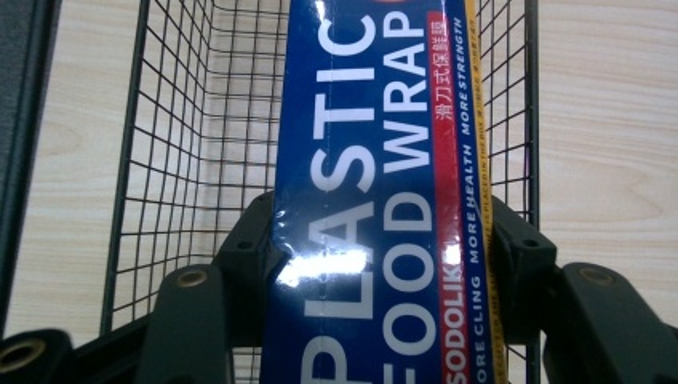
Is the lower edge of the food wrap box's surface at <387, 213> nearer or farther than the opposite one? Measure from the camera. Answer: nearer
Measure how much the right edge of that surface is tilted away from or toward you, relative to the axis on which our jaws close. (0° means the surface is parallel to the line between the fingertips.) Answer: toward by 4 degrees
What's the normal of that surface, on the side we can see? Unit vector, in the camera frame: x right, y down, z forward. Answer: x=-0.08, y=-0.25, z=-0.96
